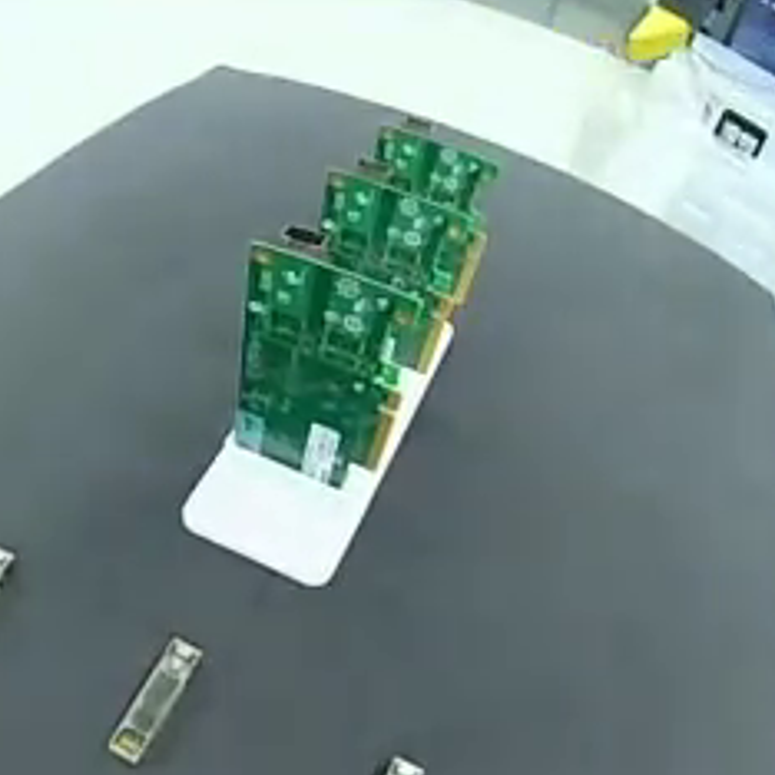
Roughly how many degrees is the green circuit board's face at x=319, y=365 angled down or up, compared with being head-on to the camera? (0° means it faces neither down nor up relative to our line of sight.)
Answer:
down by 38°
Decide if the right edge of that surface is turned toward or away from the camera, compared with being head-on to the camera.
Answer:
toward
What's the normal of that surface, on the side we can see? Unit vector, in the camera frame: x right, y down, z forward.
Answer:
(-0.30, 0.59, -0.75)
